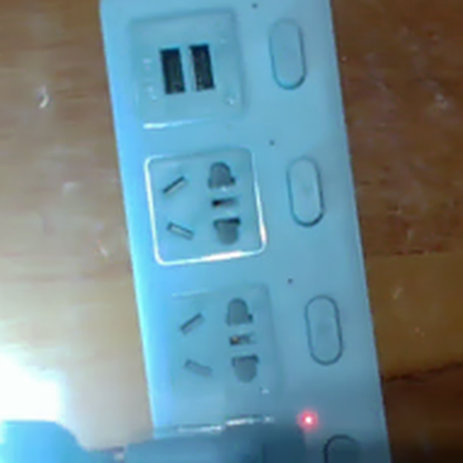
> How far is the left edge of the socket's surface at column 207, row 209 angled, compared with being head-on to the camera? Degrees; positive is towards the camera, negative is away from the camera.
-2
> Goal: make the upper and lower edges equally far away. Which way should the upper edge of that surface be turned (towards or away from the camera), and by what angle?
turn it 5° towards the camera
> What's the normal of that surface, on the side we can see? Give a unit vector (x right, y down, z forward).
x=-0.01, y=-0.06, z=-1.00
